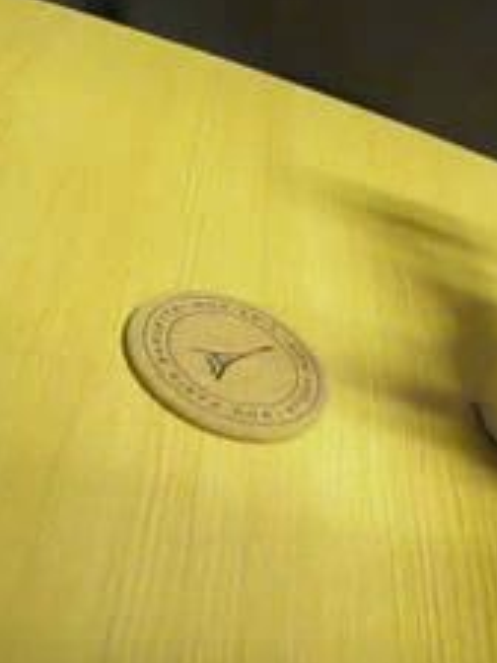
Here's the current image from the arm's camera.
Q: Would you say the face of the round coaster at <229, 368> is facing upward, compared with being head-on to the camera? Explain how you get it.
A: Normal (right, down, forward): [0.41, -0.70, -0.58]
Result: Yep.
